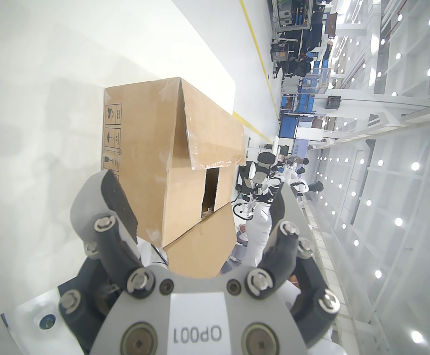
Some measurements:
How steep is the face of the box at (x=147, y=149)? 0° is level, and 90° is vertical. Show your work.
Normal (right, down, forward): x=-0.41, y=0.08, z=-0.91
Up: x=0.90, y=0.20, z=-0.39
Result: 90°.
